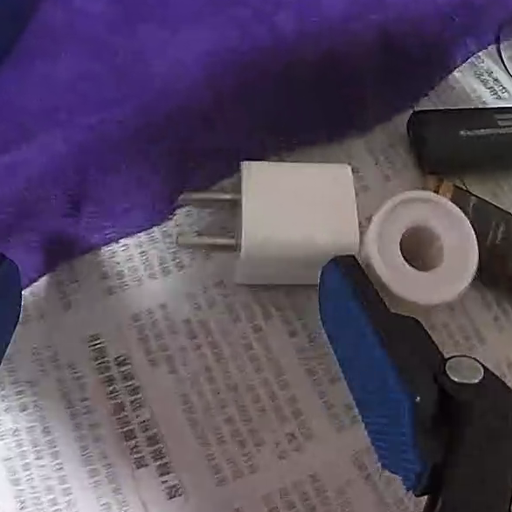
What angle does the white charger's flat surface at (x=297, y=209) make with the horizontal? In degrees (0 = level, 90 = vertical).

1°

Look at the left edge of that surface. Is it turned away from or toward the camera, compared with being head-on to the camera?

toward the camera

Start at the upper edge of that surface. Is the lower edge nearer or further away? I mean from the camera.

nearer

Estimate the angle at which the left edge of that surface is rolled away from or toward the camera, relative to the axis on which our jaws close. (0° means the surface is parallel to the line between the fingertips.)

3° away from the camera

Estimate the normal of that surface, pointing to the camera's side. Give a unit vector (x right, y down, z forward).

x=0.11, y=-0.35, z=-0.93

